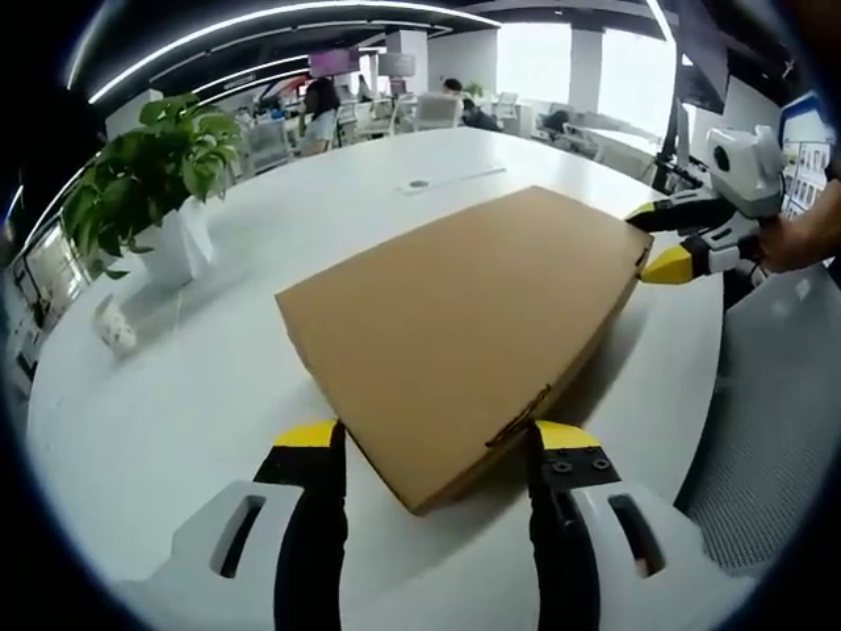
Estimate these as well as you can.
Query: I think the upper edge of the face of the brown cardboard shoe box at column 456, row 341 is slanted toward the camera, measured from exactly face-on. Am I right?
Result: no
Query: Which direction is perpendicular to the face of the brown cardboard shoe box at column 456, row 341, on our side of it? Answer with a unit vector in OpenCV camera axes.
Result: x=-0.07, y=-0.68, z=-0.73
